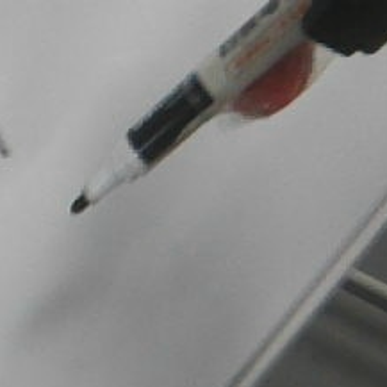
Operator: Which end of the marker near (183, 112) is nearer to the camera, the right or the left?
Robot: Right.
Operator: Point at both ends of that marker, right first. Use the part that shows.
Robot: (312, 2) and (70, 210)
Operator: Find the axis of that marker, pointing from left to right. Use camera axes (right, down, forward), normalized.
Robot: [0.77, -0.60, -0.22]
